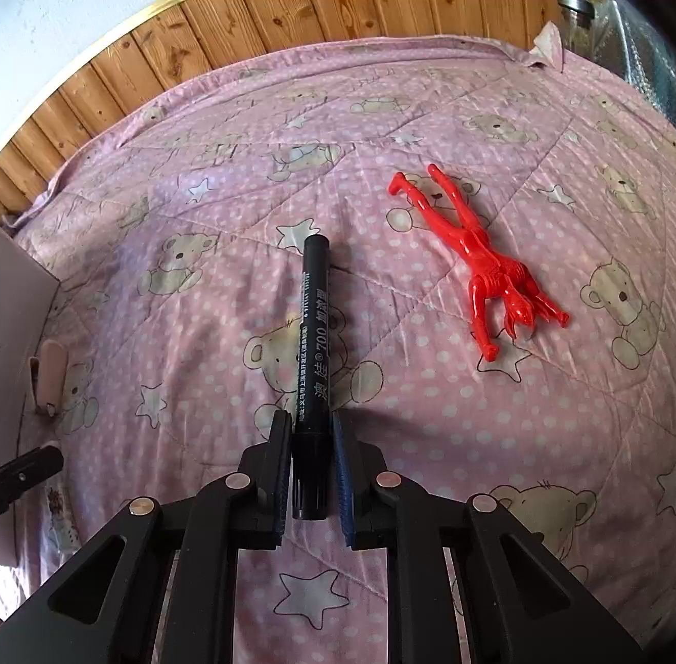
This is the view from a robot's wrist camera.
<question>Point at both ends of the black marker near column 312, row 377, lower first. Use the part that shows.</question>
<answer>column 309, row 520 and column 315, row 234</answer>
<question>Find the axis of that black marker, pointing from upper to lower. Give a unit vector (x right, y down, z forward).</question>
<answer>[0.01, 0.90, -0.44]</answer>
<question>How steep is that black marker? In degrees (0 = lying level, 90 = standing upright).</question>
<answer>2°</answer>
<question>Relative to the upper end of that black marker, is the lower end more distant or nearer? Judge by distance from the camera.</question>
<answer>nearer</answer>
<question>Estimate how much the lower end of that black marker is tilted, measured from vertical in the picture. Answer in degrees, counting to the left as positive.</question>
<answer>1</answer>
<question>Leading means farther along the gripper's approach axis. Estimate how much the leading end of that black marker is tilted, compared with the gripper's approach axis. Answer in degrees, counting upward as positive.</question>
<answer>51</answer>
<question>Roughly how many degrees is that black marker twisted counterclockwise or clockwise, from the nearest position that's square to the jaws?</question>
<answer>clockwise by 2°</answer>
